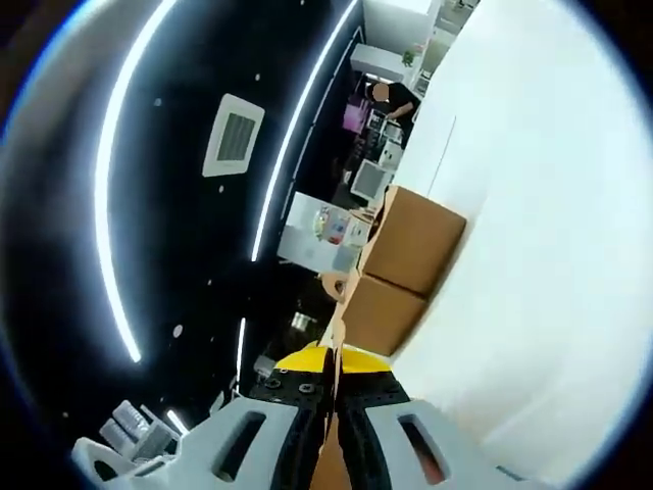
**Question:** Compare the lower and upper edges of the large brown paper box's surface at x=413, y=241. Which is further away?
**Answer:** The lower edge

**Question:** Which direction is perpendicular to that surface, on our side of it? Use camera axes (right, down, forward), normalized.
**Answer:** x=-0.17, y=0.27, z=-0.95

